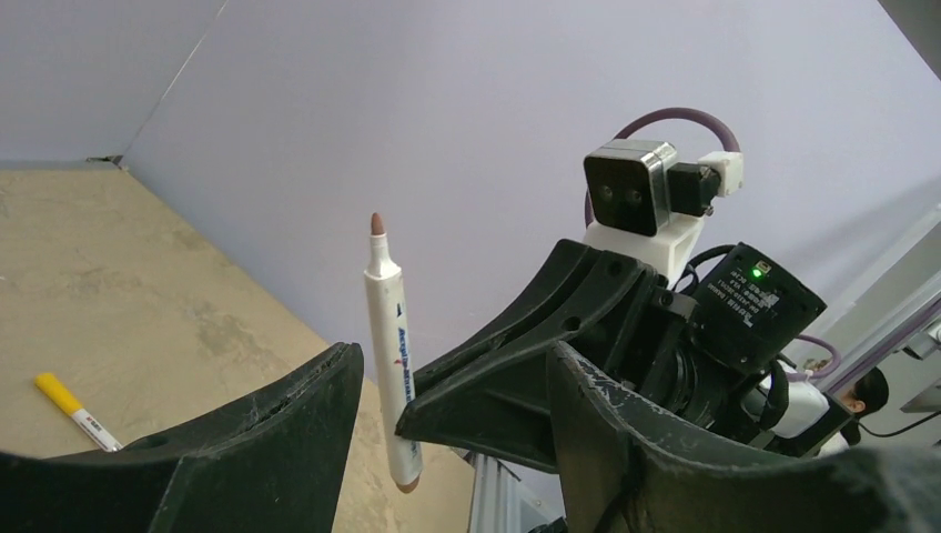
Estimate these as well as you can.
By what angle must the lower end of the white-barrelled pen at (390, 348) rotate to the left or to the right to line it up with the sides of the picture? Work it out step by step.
Ends: lower (404, 493); upper (377, 213)
Result: Turn it to the left by 5 degrees
